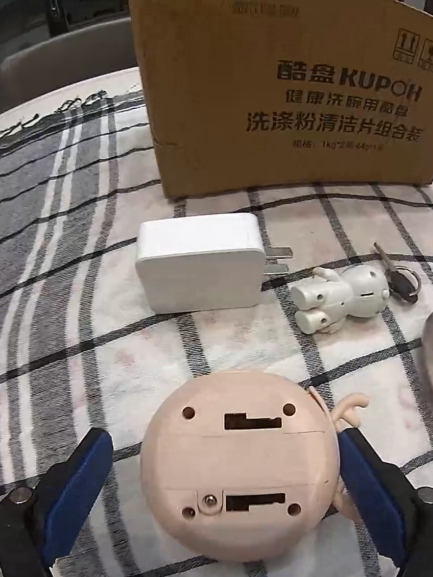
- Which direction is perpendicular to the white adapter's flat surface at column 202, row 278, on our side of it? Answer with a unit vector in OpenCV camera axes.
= x=0.08, y=0.80, z=-0.59
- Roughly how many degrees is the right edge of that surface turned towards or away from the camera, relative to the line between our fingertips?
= 5° away
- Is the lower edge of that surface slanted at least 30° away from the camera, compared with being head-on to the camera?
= Yes
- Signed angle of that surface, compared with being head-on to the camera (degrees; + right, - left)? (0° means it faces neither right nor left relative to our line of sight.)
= 6
